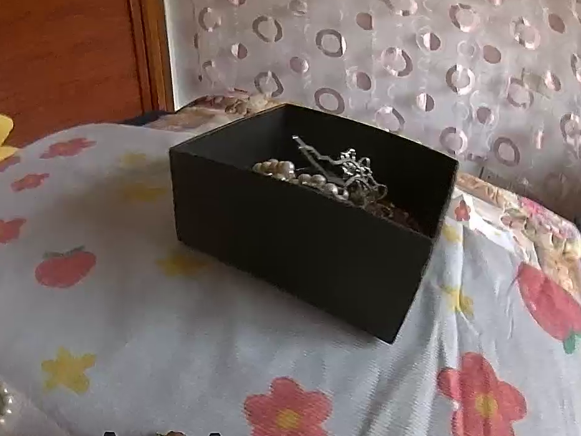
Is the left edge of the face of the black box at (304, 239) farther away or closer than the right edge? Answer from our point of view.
farther away

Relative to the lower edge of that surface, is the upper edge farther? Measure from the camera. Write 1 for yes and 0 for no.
0

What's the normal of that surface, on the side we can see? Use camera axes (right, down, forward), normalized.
(-0.47, 0.41, -0.79)

